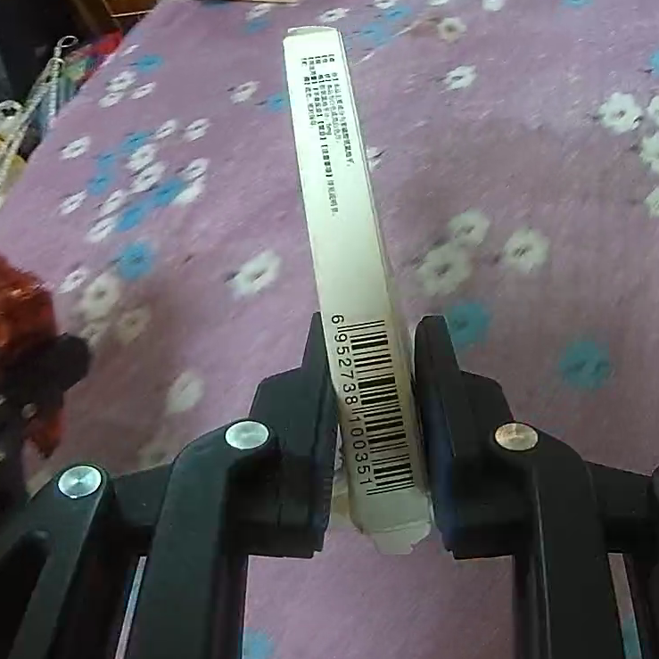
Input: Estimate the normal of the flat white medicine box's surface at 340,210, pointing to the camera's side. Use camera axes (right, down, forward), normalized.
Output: x=-0.07, y=-0.14, z=-0.99
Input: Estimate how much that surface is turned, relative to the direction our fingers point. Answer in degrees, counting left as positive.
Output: 0
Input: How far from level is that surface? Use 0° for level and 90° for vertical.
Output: 25 deg
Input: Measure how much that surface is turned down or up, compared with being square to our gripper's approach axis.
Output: up by 38 deg
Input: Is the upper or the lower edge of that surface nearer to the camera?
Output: lower
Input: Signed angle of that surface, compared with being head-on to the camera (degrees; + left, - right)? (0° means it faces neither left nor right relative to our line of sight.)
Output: 3
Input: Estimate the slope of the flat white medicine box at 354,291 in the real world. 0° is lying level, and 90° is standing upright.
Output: 23 deg
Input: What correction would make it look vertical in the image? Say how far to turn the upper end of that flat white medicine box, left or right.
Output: turn it right by 10 deg
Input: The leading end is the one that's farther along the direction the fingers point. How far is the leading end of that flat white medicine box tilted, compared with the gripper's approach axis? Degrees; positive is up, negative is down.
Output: 53
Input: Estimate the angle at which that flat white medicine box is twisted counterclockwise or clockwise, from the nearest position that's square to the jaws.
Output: counterclockwise by 13 deg
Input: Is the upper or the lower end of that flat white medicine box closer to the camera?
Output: lower
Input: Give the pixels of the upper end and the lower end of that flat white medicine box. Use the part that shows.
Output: 308,26 and 406,553
